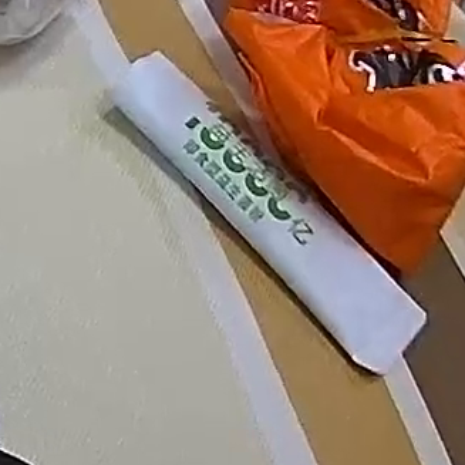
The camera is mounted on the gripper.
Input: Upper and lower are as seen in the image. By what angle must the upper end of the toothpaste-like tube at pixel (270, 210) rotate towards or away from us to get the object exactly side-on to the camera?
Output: Turn it 4° towards us.
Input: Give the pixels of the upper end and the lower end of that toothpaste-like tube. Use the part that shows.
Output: (126, 70) and (405, 354)
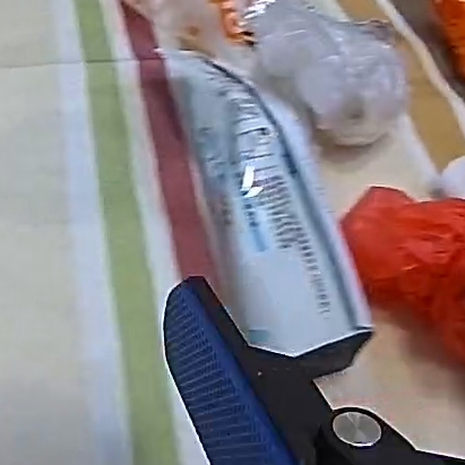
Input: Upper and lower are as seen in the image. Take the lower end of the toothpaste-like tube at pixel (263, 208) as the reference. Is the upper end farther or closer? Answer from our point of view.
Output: Farther.
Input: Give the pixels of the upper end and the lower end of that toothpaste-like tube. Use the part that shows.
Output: (200, 41) and (315, 378)
